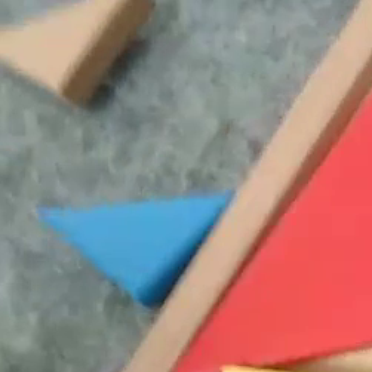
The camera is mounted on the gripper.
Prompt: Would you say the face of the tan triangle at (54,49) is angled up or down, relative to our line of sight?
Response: Up

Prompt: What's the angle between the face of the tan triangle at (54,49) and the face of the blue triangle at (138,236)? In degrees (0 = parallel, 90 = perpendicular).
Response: 8°

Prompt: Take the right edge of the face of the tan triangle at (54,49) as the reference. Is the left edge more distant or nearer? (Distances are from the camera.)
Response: More distant

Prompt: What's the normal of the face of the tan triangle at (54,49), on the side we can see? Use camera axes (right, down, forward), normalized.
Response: (-0.53, -0.44, -0.72)

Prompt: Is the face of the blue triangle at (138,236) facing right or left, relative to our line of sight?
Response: Left

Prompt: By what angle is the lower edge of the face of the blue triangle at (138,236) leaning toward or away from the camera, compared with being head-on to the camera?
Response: Toward by 24°

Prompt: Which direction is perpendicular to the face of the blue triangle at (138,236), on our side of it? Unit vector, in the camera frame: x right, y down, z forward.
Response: (-0.42, -0.42, -0.81)

